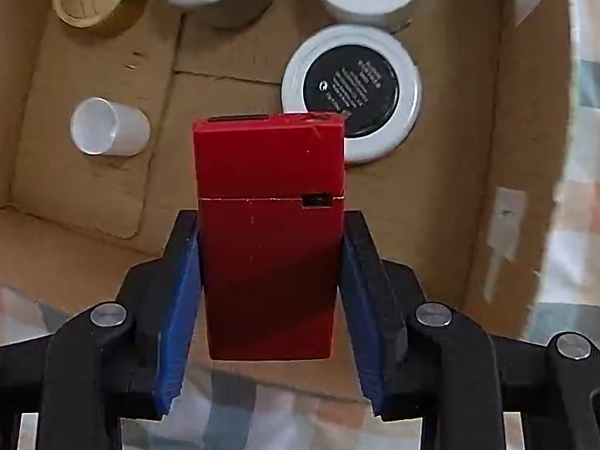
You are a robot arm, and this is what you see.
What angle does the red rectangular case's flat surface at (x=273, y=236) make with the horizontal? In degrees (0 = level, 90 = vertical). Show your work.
Normal (right, down, forward): (0.05, 0.39, -0.92)
Up: (-0.18, 0.11, -0.98)
Result: 21°.
